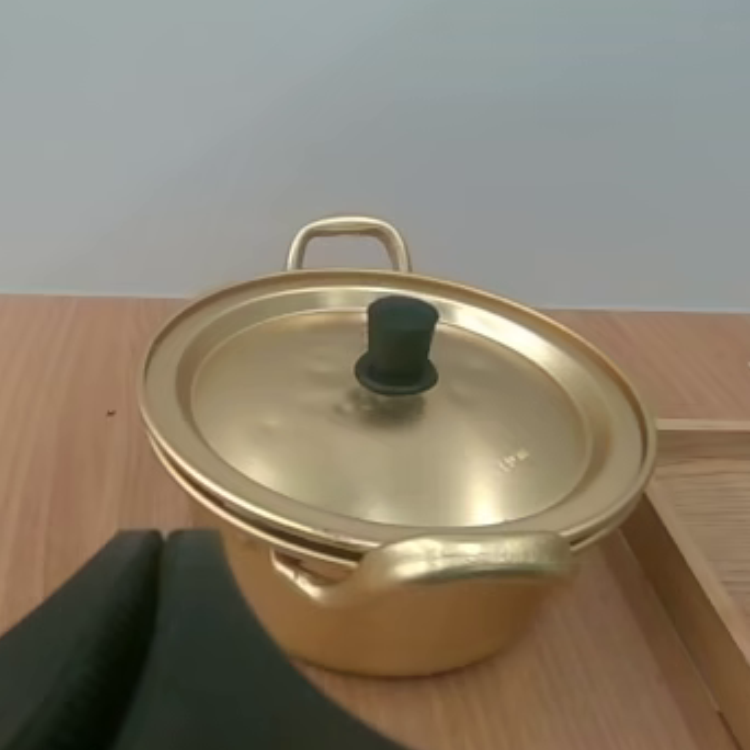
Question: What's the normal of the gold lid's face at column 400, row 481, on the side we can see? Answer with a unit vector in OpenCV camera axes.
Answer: [0.14, -0.84, -0.52]

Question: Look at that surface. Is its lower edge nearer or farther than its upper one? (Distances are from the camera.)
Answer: Nearer

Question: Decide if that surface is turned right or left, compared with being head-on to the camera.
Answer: Right

